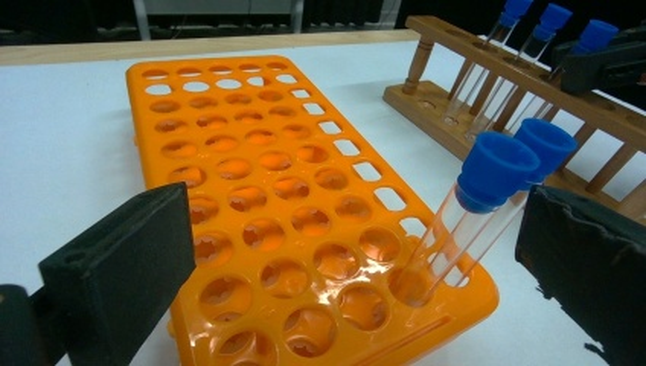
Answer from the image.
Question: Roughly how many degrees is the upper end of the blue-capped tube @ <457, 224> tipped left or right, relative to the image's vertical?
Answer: 34 deg right

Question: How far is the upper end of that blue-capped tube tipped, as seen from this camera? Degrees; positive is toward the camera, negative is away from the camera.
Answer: 48

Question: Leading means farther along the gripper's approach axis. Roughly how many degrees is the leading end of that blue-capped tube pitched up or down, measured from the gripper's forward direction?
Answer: 61 deg down

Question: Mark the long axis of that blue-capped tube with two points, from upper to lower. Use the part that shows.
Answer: <514, 139> and <403, 303>

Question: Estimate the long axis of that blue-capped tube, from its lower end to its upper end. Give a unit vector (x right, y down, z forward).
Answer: (0.11, -0.68, -0.72)

